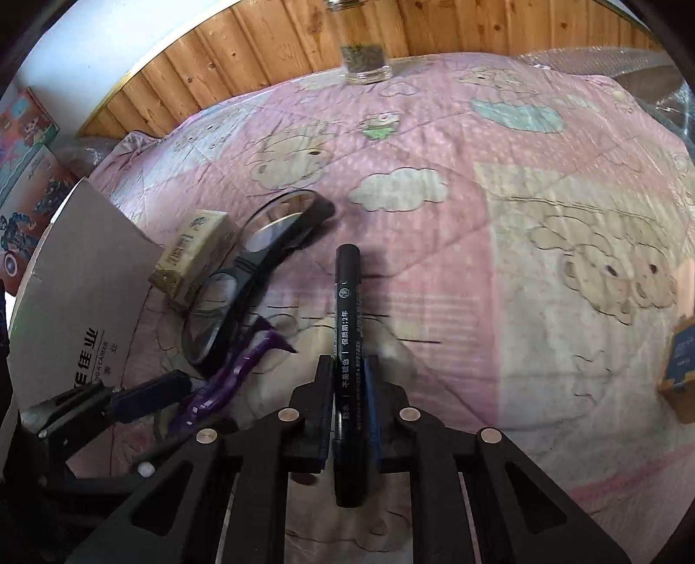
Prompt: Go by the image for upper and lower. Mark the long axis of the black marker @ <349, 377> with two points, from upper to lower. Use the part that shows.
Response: <345, 244> and <353, 507>

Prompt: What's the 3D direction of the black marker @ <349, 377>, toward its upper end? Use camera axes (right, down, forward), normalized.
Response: [-0.03, -0.88, 0.48]

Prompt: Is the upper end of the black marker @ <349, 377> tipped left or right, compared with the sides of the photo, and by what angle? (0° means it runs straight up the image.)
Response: 2° left

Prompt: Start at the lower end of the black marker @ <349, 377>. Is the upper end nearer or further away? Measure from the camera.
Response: further away

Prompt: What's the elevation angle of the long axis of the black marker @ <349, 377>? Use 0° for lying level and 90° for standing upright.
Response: 1°

